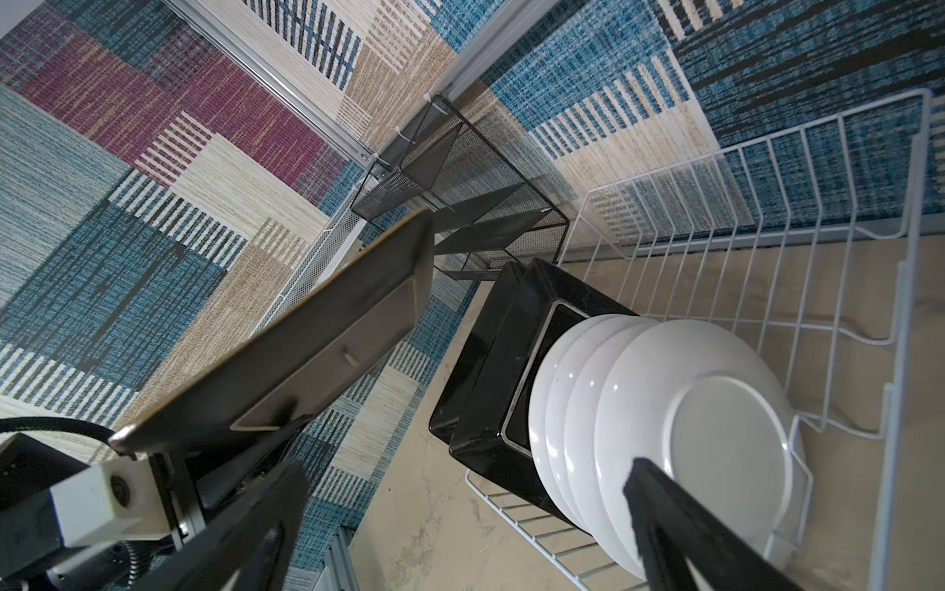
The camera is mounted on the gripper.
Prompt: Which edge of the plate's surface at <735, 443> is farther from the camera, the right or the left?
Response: right

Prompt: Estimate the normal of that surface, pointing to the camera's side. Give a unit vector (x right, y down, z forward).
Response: (0.24, -0.21, -0.95)

